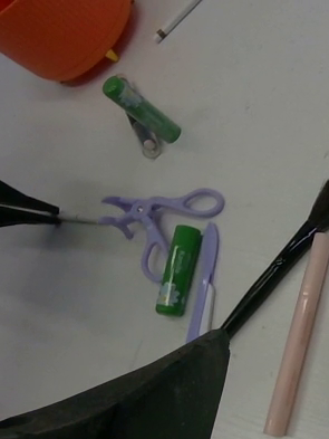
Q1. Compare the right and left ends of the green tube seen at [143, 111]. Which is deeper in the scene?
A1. right

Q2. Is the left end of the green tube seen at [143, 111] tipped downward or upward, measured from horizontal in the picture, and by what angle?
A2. up by 38°

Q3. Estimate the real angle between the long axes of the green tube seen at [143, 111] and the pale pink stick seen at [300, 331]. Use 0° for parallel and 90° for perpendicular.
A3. 90°

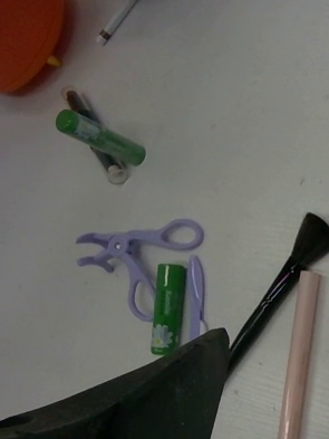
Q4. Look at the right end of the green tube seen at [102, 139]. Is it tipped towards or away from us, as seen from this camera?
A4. away

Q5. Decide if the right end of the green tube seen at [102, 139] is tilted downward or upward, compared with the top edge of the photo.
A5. down

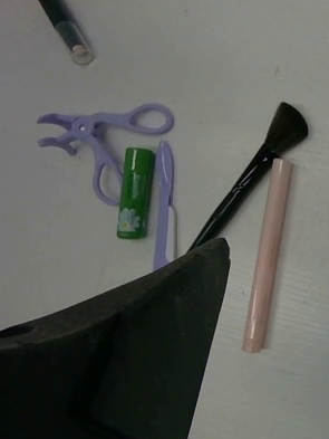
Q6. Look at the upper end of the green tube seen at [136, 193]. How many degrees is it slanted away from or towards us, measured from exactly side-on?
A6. away by 3°

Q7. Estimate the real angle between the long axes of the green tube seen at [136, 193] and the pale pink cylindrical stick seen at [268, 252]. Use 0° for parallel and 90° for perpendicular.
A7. 6°

